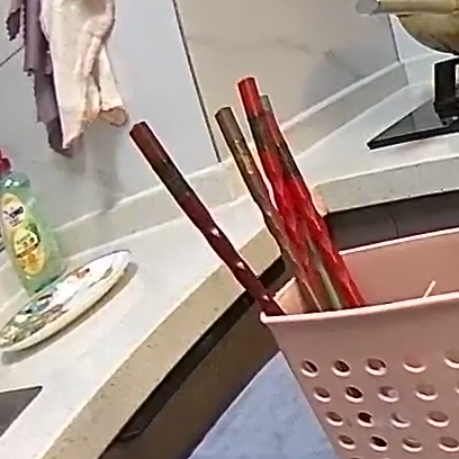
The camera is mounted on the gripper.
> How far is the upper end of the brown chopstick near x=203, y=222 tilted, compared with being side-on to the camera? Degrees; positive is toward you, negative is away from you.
5
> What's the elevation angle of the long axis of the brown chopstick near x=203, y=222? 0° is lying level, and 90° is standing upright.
75°
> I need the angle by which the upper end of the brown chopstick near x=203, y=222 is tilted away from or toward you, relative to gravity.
6° away
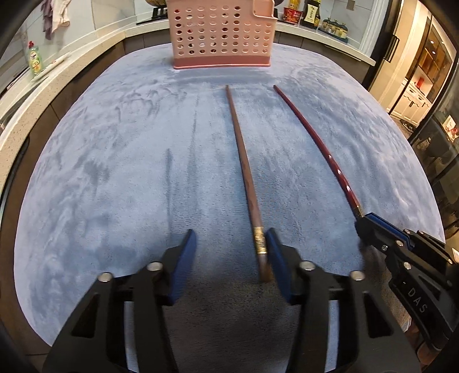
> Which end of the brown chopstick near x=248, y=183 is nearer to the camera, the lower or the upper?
Lower
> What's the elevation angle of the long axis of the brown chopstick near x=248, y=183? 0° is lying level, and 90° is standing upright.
0°
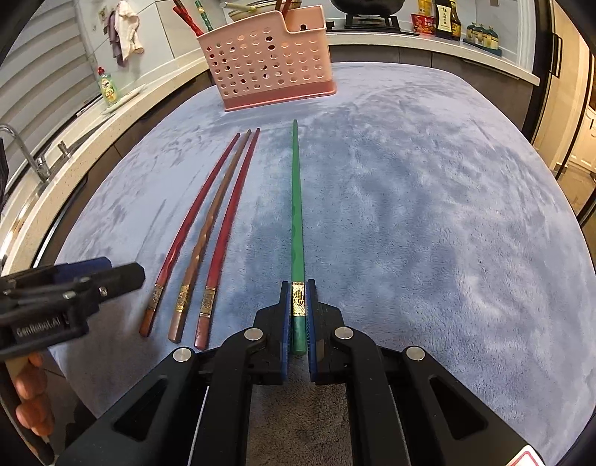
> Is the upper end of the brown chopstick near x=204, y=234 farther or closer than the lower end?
Farther
